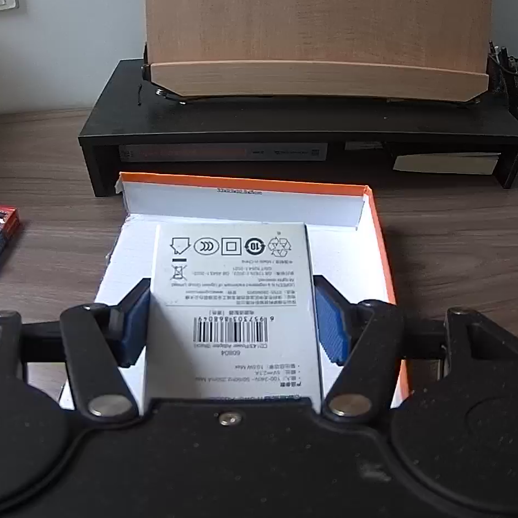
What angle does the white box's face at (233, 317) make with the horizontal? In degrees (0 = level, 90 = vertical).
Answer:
13°
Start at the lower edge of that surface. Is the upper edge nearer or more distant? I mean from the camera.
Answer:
more distant
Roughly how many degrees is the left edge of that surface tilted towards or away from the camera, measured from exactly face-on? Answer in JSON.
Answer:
{"direction": "towards", "degrees": 1}
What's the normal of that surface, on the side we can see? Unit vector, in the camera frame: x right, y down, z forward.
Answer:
[0.07, -0.46, -0.89]
